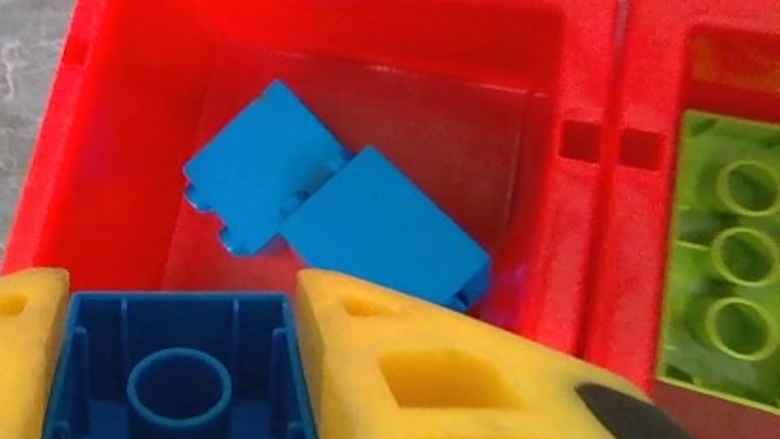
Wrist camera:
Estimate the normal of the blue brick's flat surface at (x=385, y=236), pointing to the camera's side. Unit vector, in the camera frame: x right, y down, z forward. x=-0.14, y=-0.35, z=-0.93
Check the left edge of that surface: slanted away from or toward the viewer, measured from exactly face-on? Away from the viewer
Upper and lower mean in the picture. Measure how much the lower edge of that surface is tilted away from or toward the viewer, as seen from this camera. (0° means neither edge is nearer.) Toward the viewer by 20°
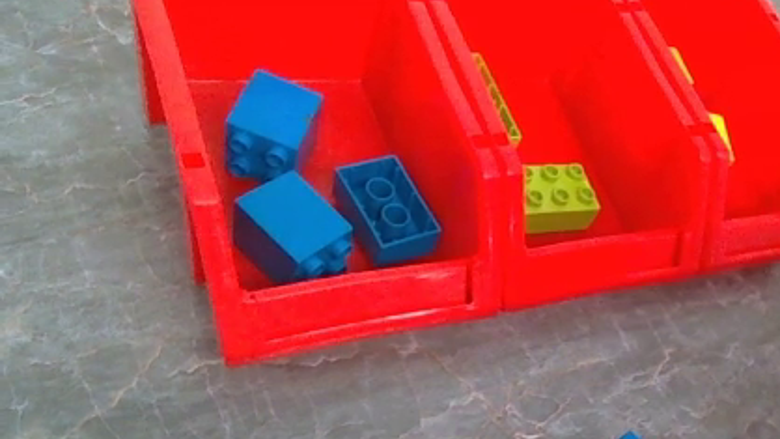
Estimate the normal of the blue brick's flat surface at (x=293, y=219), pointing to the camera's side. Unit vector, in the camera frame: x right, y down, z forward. x=0.17, y=-0.59, z=-0.79
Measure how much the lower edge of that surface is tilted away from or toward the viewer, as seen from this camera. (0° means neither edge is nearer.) Toward the viewer by 36°
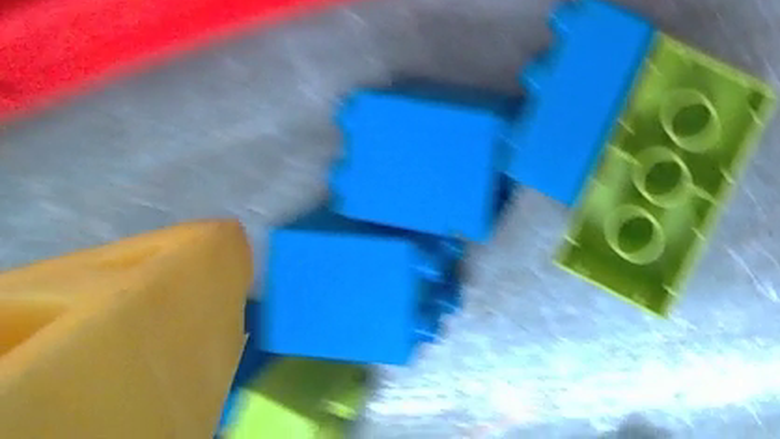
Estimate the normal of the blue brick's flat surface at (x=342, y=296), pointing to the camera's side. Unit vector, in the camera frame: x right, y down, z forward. x=-0.37, y=0.29, z=-0.88
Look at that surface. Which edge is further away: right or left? The left edge
